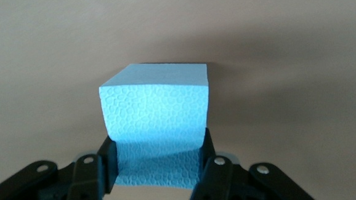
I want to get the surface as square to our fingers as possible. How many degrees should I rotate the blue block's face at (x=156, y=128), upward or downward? turn it 4 degrees upward
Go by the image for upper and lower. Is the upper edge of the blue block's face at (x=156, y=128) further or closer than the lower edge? closer
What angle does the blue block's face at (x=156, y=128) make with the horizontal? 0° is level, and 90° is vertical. 3 degrees
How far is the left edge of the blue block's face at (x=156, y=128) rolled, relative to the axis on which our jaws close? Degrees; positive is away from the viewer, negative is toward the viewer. 4
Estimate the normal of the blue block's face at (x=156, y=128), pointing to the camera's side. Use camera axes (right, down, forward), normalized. [-0.06, 0.37, -0.93]
